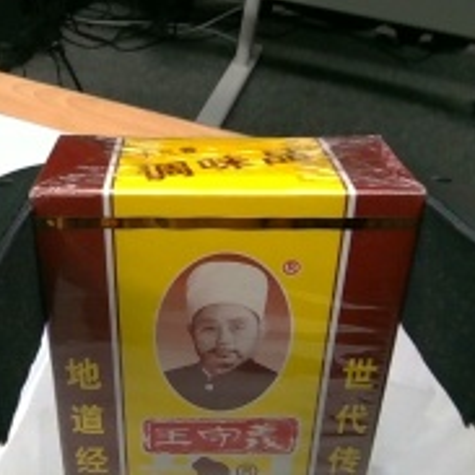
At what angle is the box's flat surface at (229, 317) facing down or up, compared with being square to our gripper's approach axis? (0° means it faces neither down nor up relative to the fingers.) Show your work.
Normal (right, down, forward): [0.11, 0.48, -0.87]
Fingers: [-0.11, -0.43, 0.90]
Result: 4° down
